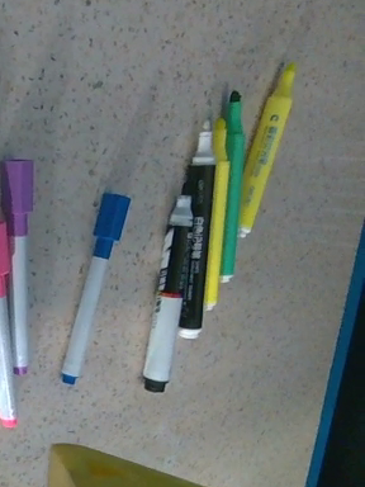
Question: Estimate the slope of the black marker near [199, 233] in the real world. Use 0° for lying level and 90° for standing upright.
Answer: 2°.

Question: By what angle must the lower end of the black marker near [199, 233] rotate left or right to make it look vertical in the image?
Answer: Turn it right by 4°.

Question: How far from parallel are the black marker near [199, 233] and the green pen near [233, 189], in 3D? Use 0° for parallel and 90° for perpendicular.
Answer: 3°.

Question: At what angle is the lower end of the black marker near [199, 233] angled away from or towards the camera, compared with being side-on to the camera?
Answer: Away by 7°.

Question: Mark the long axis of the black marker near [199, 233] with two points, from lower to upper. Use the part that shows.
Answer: [191, 338] and [206, 122]

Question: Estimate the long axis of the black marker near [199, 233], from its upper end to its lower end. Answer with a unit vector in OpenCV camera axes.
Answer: (-0.04, 0.99, 0.14)

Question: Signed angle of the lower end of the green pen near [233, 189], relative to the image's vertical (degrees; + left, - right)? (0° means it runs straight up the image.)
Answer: 3

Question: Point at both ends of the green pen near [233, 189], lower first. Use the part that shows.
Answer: [229, 282] and [238, 91]

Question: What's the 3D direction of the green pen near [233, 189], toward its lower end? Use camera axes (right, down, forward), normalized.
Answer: (-0.01, 0.99, 0.17)

